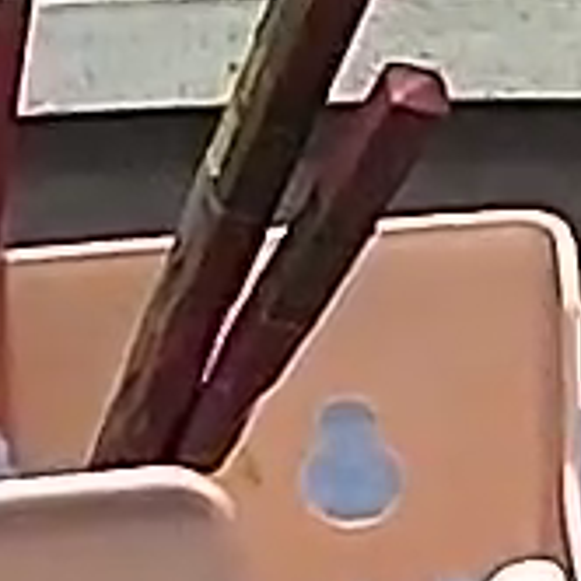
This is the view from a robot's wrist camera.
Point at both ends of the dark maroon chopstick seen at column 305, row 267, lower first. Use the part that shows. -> column 185, row 469 and column 428, row 67
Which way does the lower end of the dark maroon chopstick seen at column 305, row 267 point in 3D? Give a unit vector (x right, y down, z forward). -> [-0.36, 0.61, 0.71]
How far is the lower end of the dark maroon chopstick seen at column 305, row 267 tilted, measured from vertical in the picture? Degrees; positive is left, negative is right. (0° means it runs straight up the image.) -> 31
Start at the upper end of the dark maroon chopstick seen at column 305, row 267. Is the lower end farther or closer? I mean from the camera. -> farther
